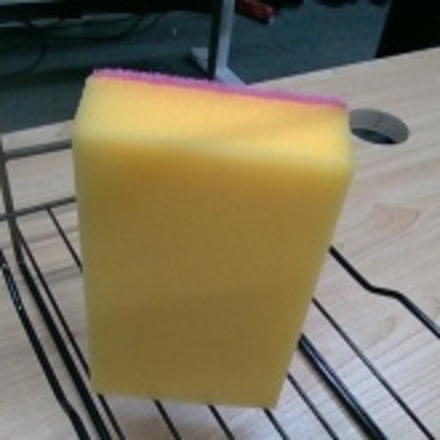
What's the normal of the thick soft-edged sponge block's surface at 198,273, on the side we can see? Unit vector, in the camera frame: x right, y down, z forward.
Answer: (0.02, 0.61, -0.79)
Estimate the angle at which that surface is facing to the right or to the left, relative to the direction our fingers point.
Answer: 1 degree left
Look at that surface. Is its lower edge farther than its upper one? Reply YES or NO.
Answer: YES
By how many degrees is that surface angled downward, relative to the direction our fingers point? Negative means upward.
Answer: 30
